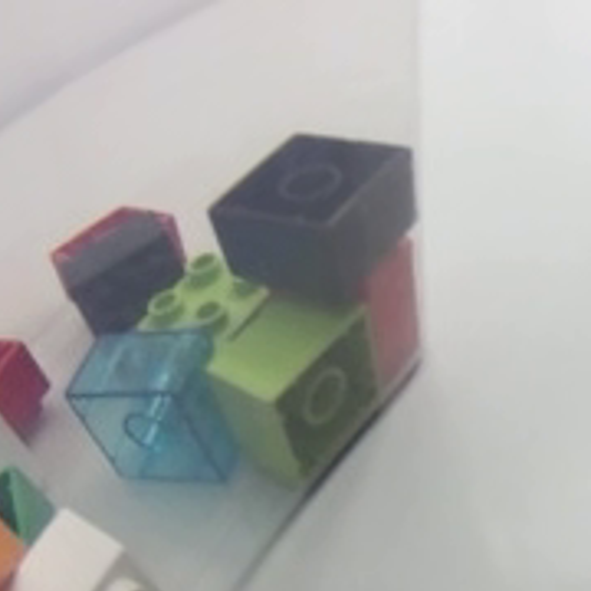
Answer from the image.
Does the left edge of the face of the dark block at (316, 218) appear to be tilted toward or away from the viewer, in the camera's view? toward the viewer
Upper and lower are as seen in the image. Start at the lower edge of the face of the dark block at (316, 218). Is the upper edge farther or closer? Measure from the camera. closer
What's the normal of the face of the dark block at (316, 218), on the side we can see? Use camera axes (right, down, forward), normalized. x=0.78, y=0.25, z=-0.58
